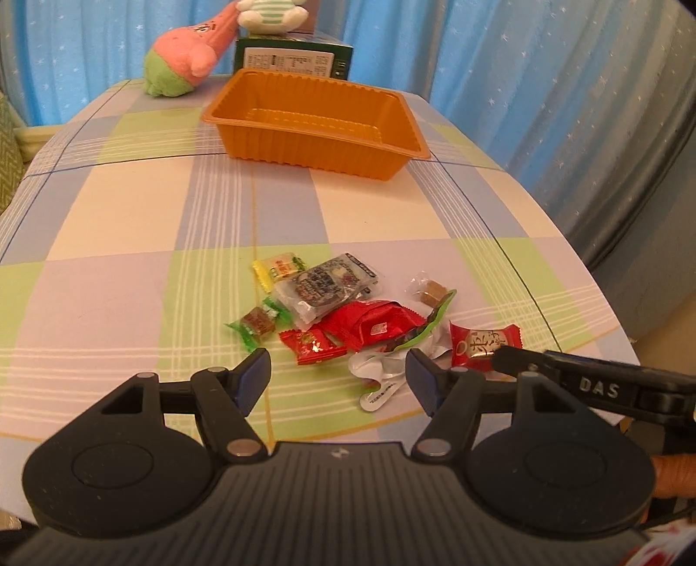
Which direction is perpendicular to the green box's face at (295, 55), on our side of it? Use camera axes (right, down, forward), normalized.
(0.29, 0.72, -0.63)
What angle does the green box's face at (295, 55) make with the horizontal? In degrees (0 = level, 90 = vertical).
85 deg
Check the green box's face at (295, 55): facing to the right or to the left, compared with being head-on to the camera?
right
